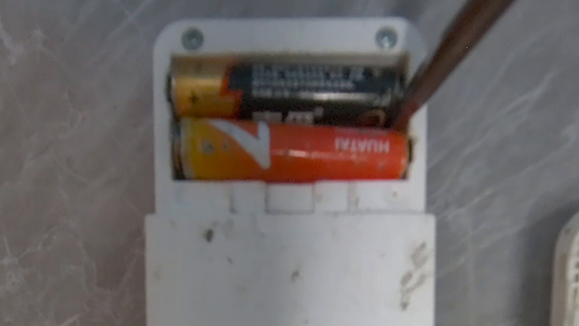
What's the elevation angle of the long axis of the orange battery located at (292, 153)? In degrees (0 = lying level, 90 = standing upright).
26 deg
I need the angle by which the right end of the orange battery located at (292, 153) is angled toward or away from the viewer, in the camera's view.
0 deg
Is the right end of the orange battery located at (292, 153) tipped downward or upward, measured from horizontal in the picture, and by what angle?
2 deg down
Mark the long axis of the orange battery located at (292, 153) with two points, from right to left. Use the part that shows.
(409, 156) and (175, 149)
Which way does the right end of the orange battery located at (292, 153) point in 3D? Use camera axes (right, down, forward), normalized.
x=1.00, y=0.02, z=-0.01
